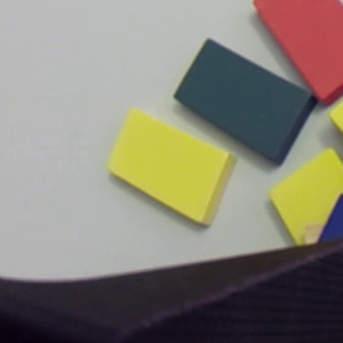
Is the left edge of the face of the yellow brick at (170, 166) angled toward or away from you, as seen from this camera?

away from me

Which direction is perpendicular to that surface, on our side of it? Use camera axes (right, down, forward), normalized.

(-0.56, -0.21, -0.80)

